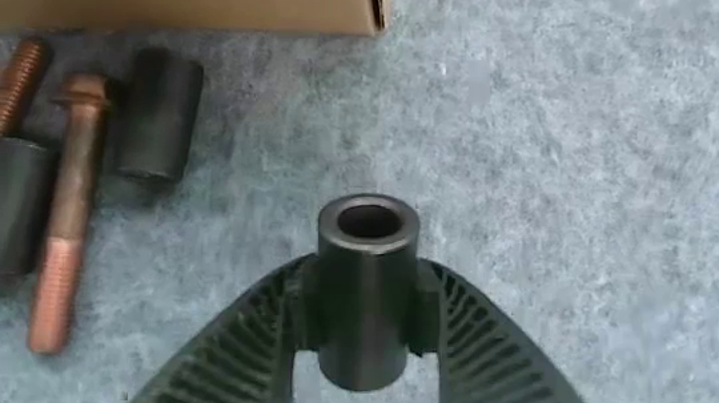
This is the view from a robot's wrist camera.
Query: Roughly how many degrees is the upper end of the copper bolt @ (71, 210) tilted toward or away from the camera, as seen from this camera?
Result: away from the camera by 2 degrees
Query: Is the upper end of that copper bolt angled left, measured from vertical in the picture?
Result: no
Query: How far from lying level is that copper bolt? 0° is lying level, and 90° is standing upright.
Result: 2 degrees
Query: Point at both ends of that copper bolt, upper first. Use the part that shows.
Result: (97, 75) and (44, 353)
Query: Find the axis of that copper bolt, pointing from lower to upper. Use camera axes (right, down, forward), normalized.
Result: [0.11, -0.99, 0.10]
